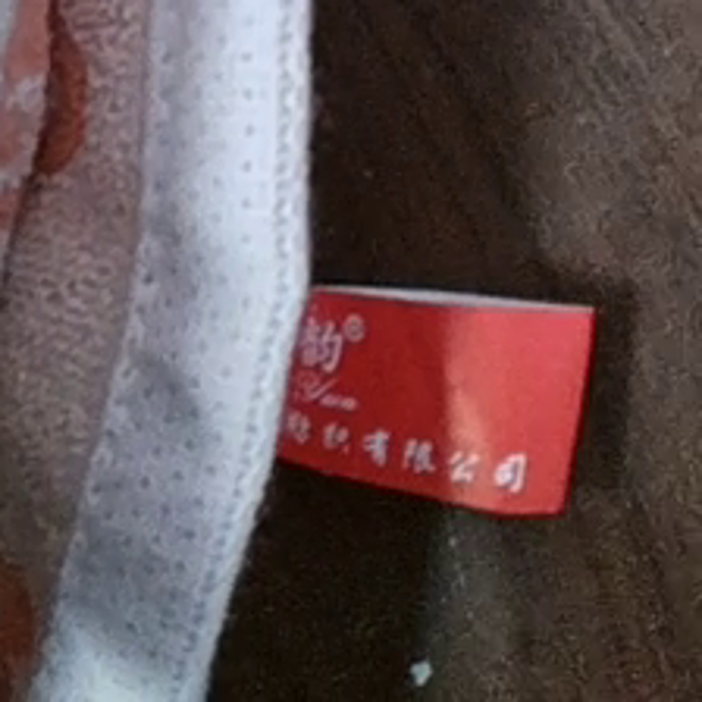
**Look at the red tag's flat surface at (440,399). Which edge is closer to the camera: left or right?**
right

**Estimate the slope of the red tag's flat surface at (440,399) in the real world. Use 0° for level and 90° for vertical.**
2°

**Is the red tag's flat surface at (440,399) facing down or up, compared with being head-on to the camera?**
down

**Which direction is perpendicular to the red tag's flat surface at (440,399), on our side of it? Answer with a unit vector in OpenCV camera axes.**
(-0.35, 0.18, -0.92)

